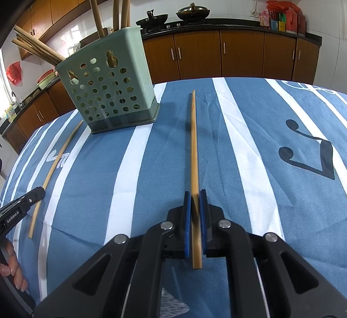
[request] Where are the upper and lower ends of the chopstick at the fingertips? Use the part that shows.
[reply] <192, 90> and <197, 268>
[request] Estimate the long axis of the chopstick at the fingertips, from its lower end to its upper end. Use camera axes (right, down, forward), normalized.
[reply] (0.07, -0.76, 0.65)
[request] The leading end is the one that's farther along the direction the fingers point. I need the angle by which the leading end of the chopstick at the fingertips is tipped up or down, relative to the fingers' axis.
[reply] Up by 34°
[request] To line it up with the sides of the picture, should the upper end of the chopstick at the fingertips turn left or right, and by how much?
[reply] Turn it right by 2°
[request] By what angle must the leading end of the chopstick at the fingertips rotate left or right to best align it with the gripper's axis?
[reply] Turn it right by 2°
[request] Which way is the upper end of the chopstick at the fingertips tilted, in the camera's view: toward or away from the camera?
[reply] Away
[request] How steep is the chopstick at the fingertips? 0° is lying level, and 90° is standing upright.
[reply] 1°
